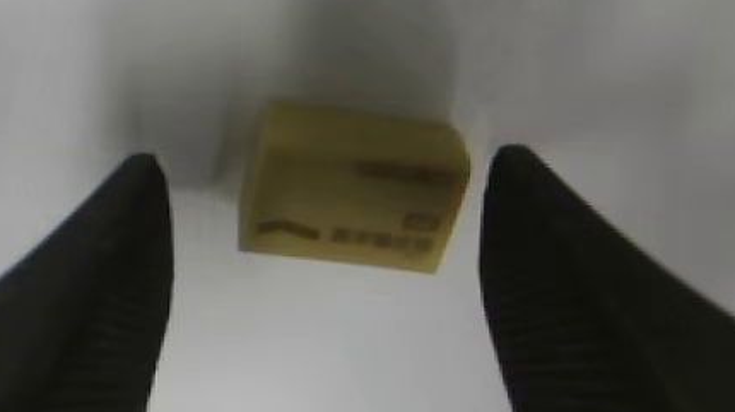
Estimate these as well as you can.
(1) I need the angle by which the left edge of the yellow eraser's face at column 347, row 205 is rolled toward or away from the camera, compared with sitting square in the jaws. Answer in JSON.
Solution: {"direction": "toward", "degrees": 4}
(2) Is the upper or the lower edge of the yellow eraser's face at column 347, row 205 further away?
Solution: lower
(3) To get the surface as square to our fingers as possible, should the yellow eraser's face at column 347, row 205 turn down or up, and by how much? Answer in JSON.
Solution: {"turn": "up", "degrees": 3}
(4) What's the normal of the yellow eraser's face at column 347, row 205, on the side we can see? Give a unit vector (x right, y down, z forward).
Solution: (0.13, 0.62, -0.78)
